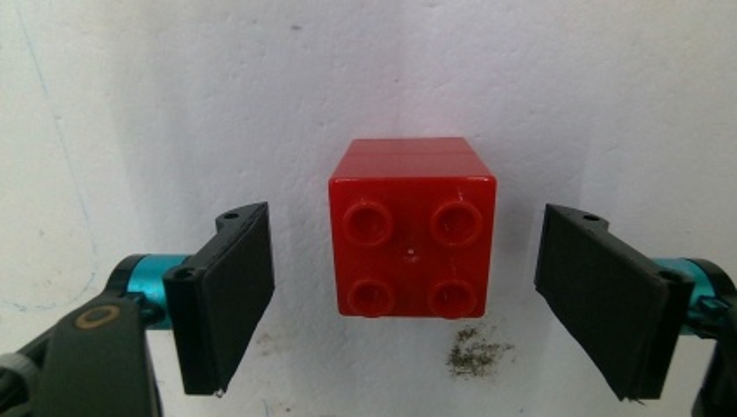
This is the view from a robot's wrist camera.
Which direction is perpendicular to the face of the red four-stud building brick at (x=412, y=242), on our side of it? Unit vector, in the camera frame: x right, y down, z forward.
x=-0.06, y=0.31, z=-0.95
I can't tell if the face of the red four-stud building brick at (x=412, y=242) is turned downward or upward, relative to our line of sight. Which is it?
downward
